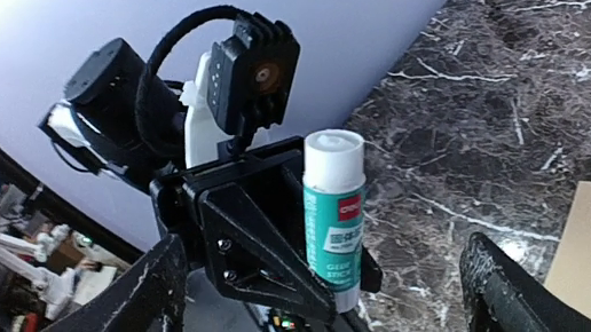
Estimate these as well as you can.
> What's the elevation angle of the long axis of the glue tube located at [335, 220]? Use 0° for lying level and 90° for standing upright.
52 degrees
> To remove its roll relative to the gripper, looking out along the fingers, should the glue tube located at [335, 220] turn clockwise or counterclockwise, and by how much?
turn it 3 degrees clockwise
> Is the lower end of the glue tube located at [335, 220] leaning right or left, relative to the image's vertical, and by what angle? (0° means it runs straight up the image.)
4 degrees right
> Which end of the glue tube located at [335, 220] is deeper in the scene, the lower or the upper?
lower
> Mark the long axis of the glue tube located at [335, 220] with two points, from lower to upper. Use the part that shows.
[340, 312] and [329, 129]
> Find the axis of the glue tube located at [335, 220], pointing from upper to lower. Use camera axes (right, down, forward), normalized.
x=0.09, y=0.88, z=0.46
